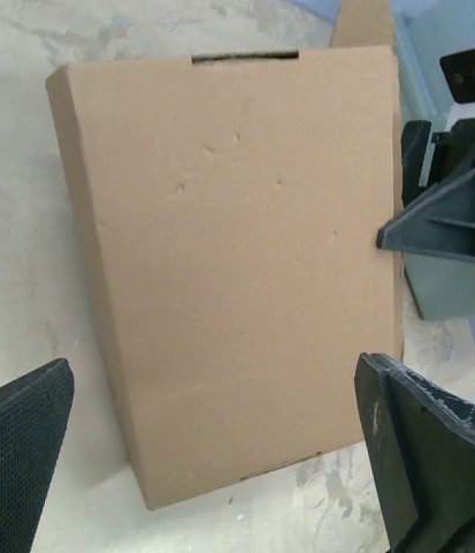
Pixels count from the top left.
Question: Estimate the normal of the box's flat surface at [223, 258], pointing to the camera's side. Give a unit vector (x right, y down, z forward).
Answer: [0.34, 0.25, -0.91]

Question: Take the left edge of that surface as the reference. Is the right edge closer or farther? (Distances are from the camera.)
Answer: farther

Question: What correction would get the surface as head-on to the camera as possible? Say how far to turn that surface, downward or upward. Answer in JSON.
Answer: {"turn": "up", "degrees": 13}

